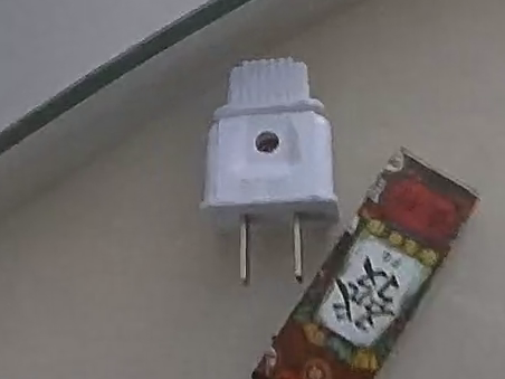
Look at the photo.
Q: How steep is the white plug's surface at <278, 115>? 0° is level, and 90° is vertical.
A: 5 deg.
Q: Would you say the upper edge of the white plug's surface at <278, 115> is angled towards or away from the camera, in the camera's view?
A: Away from the camera.
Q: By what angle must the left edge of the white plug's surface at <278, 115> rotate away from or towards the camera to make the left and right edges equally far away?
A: Turn it 6 deg towards the camera.
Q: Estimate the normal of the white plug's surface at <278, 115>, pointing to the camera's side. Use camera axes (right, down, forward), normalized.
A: (-0.13, -0.38, -0.92)
